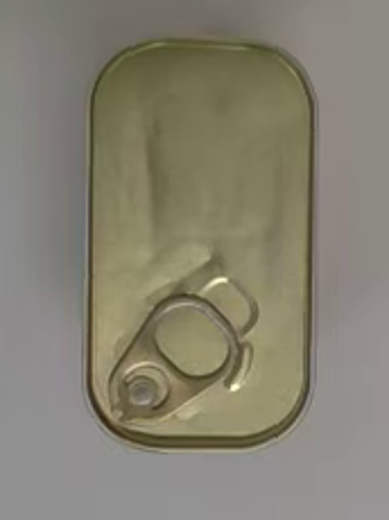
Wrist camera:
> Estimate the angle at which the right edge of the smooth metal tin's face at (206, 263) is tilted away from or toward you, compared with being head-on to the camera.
2 deg away.
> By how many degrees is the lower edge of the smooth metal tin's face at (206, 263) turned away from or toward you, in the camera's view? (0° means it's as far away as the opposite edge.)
3 deg away.
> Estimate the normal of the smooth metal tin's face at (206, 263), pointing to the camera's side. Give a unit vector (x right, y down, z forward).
x=0.03, y=0.05, z=-1.00
